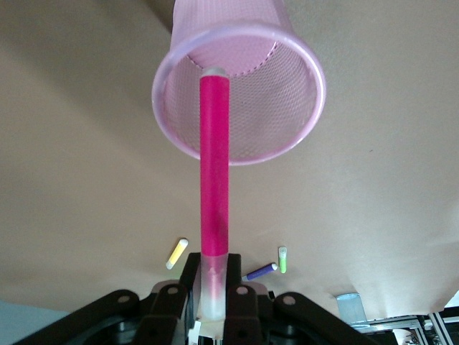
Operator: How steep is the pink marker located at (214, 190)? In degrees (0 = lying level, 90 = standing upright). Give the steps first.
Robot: Ends: lower (213, 319); upper (215, 67)
Axis, upper to lower (right, down, forward): (-0.02, 0.98, 0.19)
Up: (0.06, 0.79, -0.60)
Result: 41 degrees
